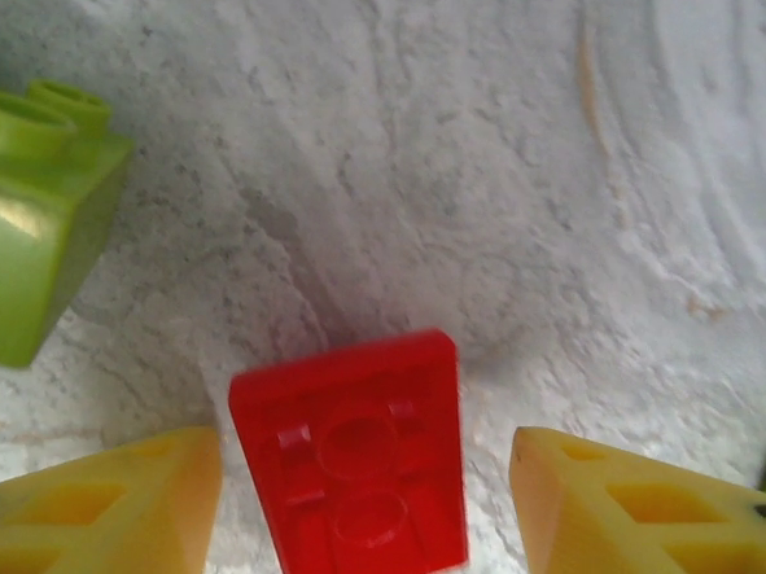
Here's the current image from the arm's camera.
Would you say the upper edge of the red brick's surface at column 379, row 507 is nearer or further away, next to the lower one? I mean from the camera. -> nearer
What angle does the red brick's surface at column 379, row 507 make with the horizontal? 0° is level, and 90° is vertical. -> 2 degrees
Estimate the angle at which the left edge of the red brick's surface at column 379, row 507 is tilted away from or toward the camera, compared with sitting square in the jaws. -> 12 degrees toward
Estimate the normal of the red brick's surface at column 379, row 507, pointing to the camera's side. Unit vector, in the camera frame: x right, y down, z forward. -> x=0.25, y=0.41, z=-0.88
